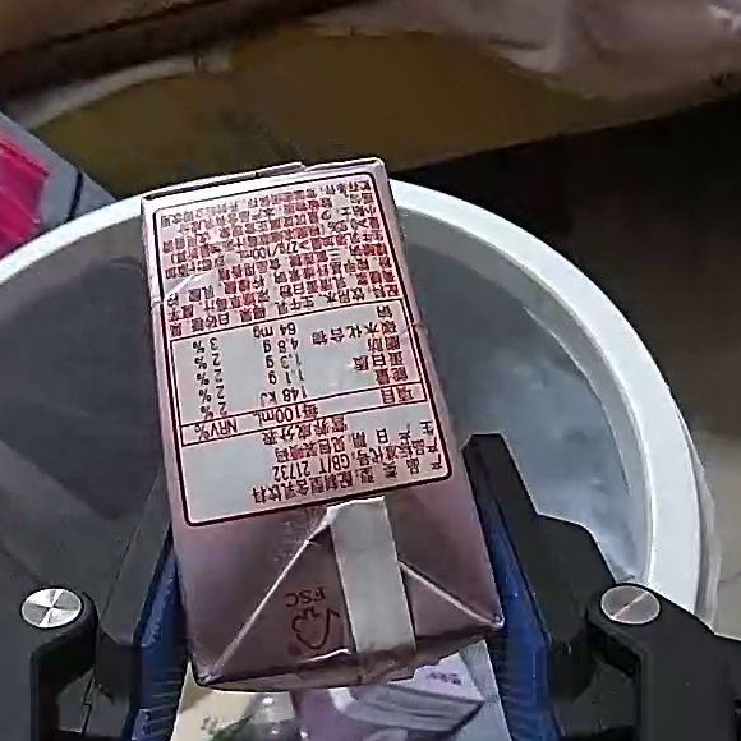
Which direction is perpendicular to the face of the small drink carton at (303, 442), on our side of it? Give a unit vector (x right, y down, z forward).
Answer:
[0.02, -0.37, -0.93]
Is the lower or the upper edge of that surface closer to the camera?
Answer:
Lower.
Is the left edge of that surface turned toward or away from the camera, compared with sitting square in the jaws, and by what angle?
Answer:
Away by 2 degrees.
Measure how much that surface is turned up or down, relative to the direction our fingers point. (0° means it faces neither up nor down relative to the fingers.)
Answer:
Up by 44 degrees.
